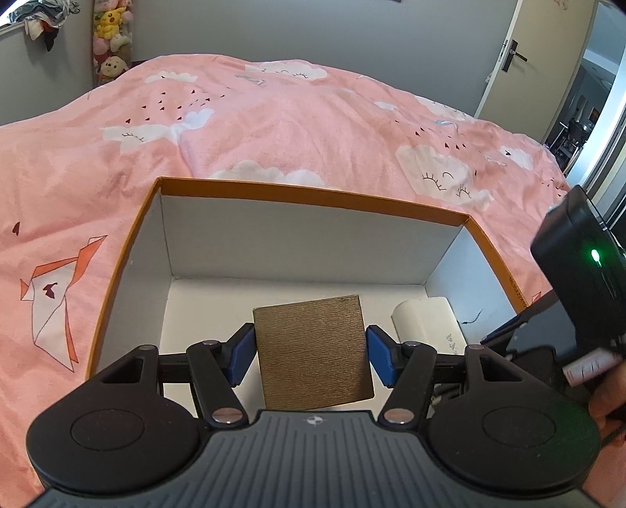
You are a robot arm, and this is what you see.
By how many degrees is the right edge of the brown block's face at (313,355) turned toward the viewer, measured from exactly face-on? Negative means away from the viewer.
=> -1
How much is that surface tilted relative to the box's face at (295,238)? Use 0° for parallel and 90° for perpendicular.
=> 57 degrees.
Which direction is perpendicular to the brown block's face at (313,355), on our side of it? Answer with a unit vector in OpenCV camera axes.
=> [0.01, -0.24, -0.97]
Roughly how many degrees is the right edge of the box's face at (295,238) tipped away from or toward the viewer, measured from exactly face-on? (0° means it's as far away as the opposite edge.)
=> Away by 6 degrees.
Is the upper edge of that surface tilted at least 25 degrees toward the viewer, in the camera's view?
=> Yes.
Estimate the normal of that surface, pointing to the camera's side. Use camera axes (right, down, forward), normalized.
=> [0.12, 0.67, -0.73]
